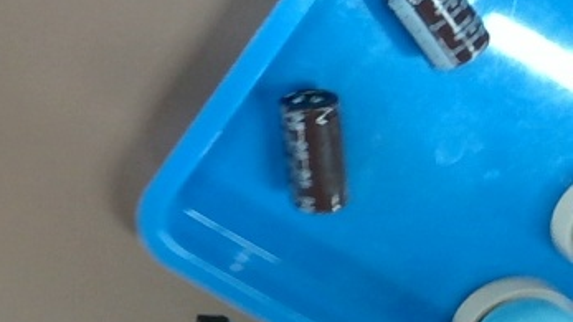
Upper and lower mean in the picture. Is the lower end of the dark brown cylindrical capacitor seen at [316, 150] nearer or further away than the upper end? further away
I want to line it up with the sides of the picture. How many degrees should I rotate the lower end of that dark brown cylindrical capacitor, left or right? turn it left by 8°
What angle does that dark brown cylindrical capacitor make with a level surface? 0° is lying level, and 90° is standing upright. 1°
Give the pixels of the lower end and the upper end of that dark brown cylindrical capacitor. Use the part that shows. [325, 212] and [307, 90]
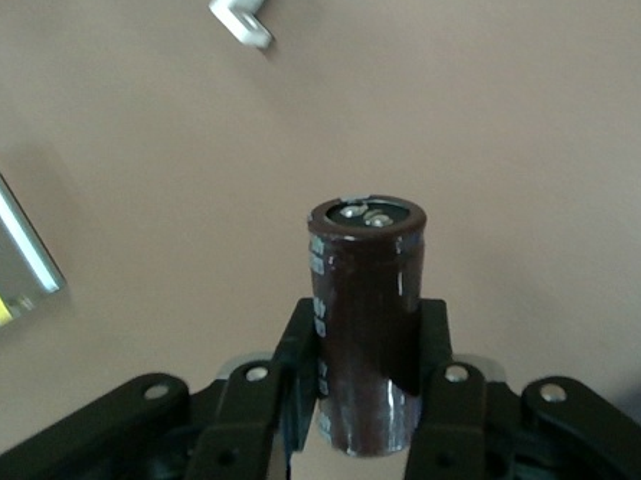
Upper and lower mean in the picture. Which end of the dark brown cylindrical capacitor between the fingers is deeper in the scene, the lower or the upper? lower
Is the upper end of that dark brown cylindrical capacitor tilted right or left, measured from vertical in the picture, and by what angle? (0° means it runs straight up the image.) 0°
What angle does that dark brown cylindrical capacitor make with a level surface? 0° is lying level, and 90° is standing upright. 4°
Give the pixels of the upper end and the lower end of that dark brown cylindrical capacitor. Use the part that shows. [367, 196] and [367, 455]
